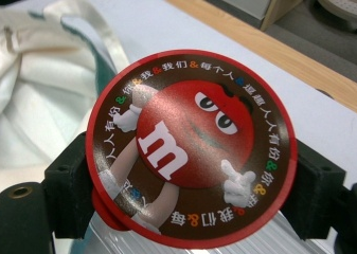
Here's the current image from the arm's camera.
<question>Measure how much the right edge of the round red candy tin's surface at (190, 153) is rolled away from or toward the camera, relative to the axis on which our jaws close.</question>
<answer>0 degrees</answer>
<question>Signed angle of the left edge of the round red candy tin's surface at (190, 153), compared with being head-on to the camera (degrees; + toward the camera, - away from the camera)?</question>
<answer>7</answer>
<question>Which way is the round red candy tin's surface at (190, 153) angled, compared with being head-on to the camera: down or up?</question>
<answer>up</answer>
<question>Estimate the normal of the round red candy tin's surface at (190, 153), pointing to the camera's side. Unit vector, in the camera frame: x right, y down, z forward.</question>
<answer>(0.07, -0.34, -0.94)</answer>
